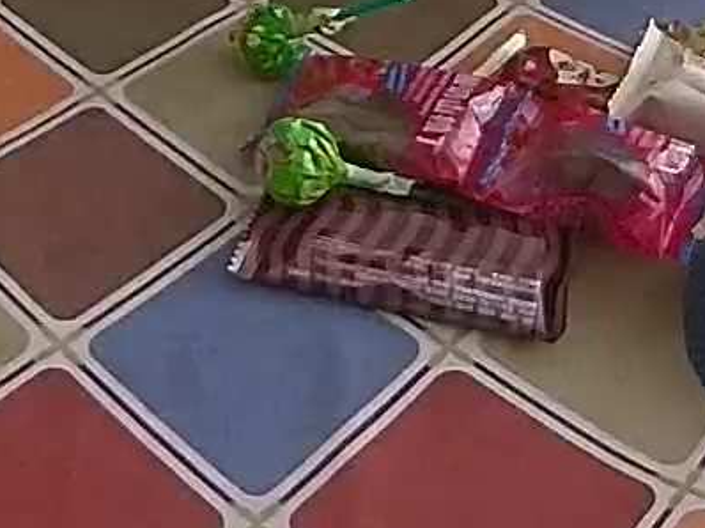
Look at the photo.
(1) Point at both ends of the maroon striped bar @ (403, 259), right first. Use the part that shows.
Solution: (570, 283) and (236, 230)
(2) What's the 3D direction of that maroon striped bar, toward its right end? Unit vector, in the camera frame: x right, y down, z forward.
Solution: (0.98, 0.18, -0.12)
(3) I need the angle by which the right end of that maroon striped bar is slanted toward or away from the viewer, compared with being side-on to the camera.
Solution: toward the viewer by 4 deg
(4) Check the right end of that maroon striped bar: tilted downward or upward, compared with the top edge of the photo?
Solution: downward
